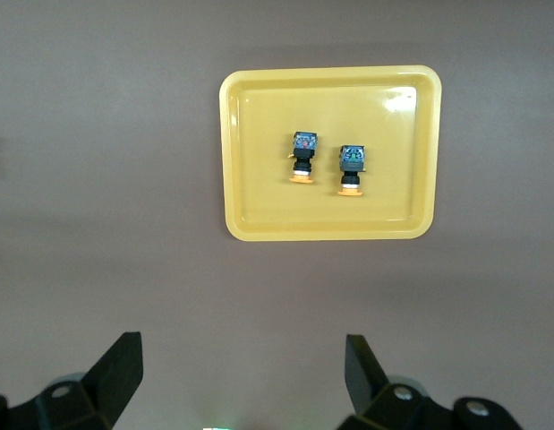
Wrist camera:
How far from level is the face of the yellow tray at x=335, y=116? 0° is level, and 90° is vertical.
0 degrees
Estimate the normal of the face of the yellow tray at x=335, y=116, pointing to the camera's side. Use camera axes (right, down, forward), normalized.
(-0.02, 0.20, -0.98)
